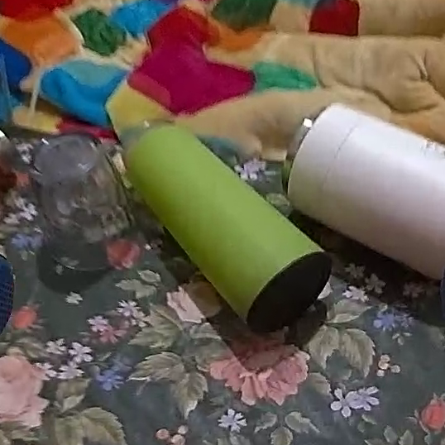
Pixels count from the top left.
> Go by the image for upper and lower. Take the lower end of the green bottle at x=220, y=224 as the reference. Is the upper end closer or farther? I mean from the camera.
farther
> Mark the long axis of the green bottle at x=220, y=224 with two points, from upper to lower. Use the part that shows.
x=137, y=134 and x=306, y=311
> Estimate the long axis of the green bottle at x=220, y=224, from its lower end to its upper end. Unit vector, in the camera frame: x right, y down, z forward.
[-0.57, -0.60, 0.56]
